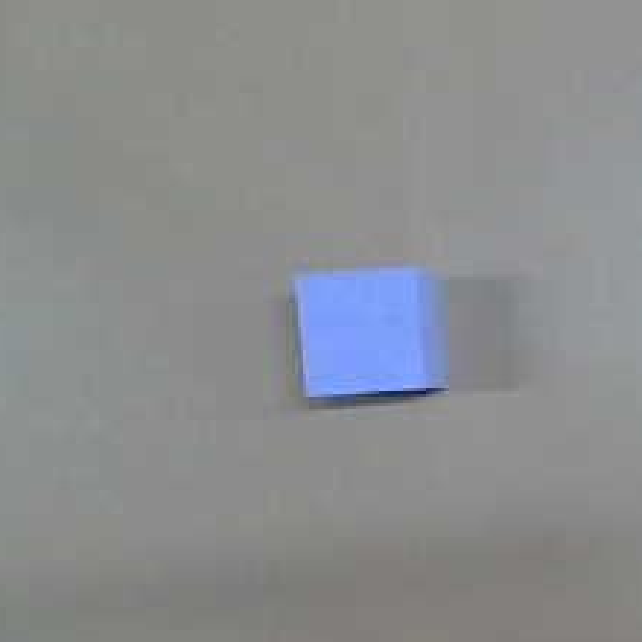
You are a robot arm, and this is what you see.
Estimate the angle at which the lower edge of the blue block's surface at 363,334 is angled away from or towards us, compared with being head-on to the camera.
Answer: 2 deg towards
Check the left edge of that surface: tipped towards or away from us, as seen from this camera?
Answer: Away
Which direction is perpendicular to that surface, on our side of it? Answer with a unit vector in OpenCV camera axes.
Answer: x=-0.28, y=-0.04, z=-0.96
